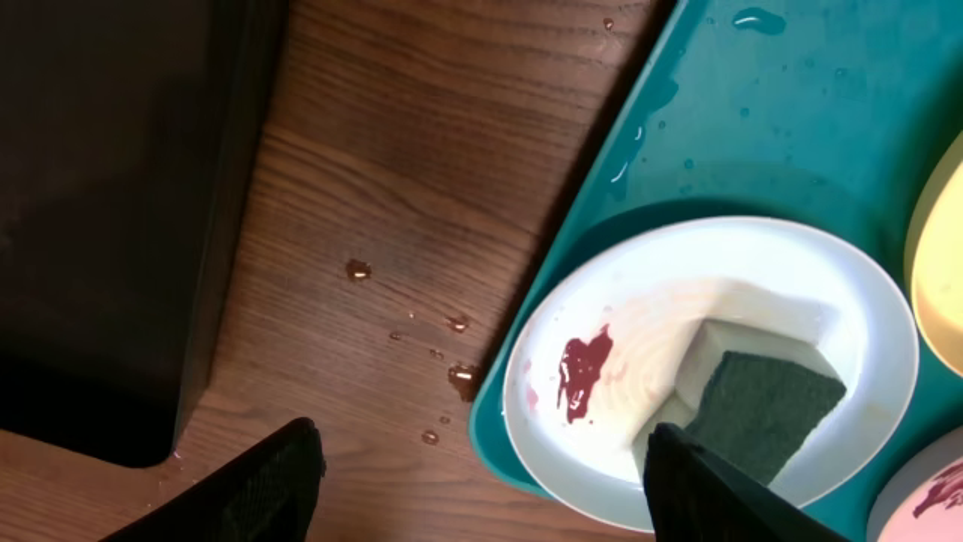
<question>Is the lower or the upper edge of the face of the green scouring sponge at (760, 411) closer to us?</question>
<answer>Upper.</answer>
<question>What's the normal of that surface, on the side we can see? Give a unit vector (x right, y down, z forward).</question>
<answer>[-0.07, 0.37, -0.92]</answer>
